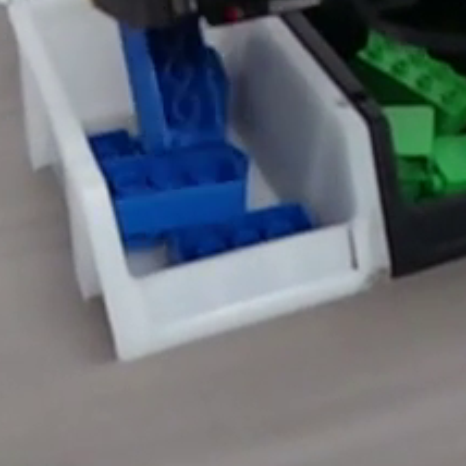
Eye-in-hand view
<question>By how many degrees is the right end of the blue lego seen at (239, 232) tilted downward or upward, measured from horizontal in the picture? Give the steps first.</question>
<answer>Ends: right (310, 214); left (168, 251)
Result: Upward by 15°</answer>
